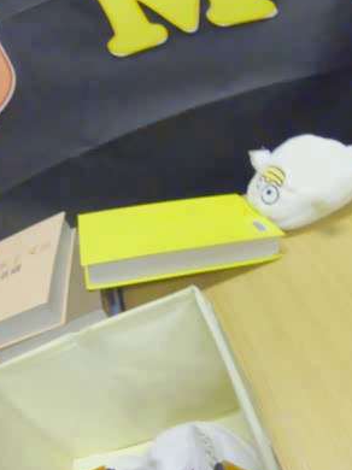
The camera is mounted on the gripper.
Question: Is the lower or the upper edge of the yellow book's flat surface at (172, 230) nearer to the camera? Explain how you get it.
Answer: Normal (right, down, forward): x=0.00, y=-0.88, z=-0.47
Result: the lower edge

